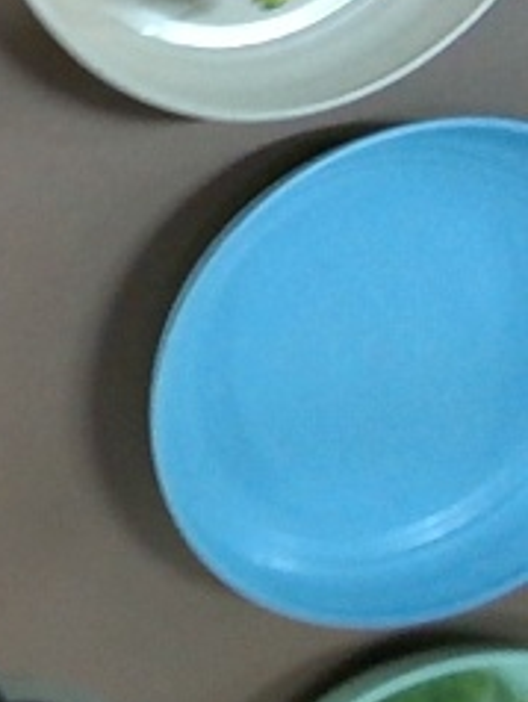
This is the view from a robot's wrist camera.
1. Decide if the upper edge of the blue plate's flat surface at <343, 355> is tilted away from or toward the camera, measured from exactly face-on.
toward the camera
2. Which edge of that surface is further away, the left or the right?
the right edge
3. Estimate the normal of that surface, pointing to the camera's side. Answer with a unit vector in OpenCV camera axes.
(0.56, 0.35, -0.75)
